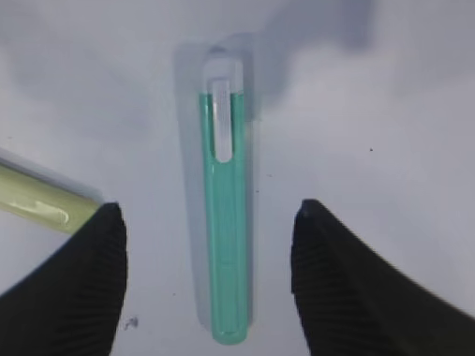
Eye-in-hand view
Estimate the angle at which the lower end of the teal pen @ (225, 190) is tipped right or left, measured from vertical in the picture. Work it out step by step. Ends: lower (230, 344); upper (220, 52)
Result: 2 deg right
